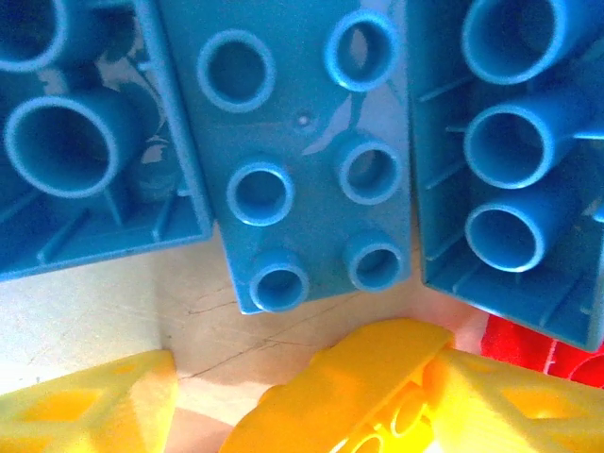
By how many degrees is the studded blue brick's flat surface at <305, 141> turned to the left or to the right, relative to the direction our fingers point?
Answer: Right by 11 degrees
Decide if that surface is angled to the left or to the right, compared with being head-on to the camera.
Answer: Right
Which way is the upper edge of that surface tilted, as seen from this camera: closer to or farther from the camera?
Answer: Closer
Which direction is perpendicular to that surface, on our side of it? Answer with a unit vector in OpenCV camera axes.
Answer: [0.21, 0.39, -0.90]
